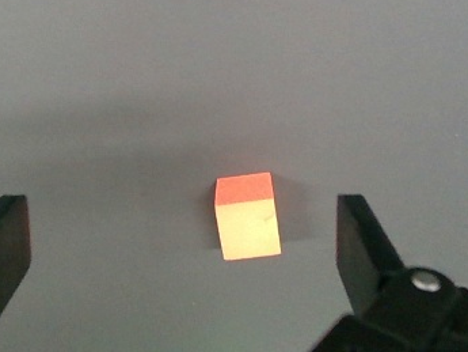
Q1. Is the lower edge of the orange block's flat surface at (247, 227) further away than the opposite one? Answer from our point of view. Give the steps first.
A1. Normal (right, down, forward): [-0.01, 0.43, -0.90]
Result: Yes

